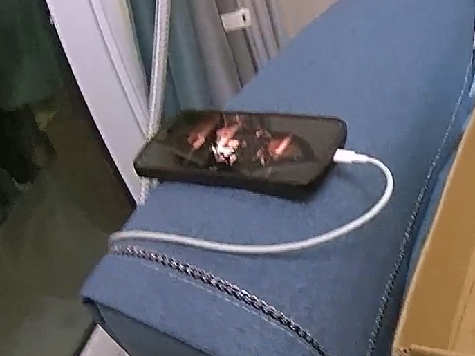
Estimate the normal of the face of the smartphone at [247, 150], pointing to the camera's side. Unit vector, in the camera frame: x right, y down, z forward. [-0.28, -0.75, -0.60]
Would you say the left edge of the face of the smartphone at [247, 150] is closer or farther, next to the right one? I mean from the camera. farther
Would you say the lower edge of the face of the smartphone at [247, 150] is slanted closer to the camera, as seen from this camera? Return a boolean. true
